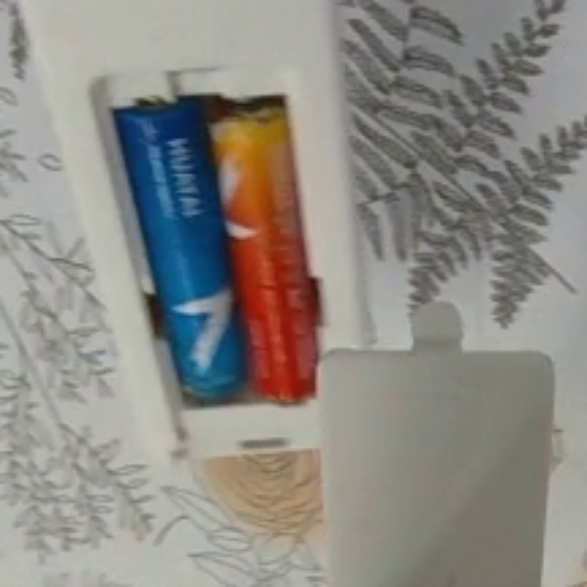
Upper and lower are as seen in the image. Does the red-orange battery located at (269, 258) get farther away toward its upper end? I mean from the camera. No
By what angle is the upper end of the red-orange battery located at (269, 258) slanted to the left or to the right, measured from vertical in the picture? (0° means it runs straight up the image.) 8° to the left
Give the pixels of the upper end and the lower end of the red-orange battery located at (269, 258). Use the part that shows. (247, 105) and (291, 401)
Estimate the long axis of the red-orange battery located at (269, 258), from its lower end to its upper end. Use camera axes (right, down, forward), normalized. x=-0.11, y=-0.88, z=-0.47
